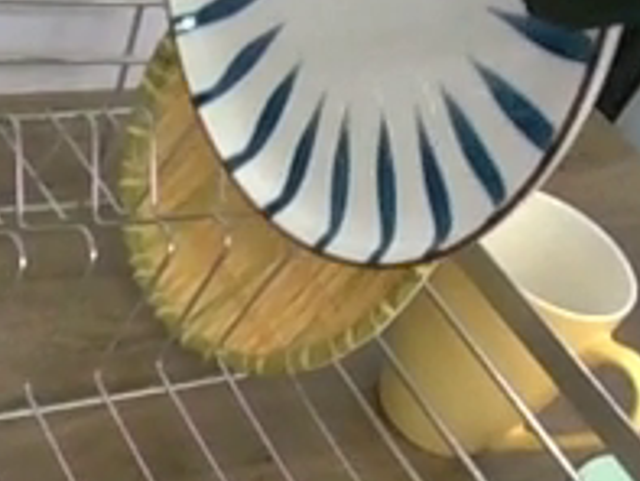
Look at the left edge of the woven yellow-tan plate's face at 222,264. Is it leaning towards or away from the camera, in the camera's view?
Away.

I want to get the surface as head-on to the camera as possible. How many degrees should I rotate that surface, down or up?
Turn it 6 degrees down.

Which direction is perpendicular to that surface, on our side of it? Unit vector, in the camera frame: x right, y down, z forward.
(-0.63, -0.09, -0.77)

